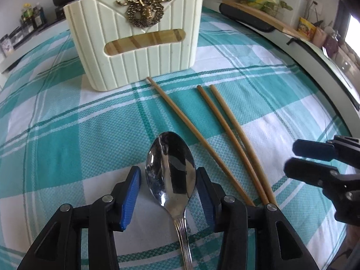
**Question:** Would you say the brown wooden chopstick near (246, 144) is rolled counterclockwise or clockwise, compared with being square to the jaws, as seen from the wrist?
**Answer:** CCW

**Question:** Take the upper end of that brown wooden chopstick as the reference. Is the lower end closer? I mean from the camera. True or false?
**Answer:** true

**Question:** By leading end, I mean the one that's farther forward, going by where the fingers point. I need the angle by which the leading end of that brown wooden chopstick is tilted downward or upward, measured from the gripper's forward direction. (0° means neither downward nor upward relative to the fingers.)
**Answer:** 43° up

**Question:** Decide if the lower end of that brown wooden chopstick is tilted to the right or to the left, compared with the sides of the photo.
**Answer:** right

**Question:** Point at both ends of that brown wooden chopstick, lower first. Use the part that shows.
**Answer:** (274, 207) and (210, 85)

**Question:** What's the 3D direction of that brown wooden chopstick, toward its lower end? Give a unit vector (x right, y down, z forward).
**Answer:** [0.32, 0.83, -0.46]

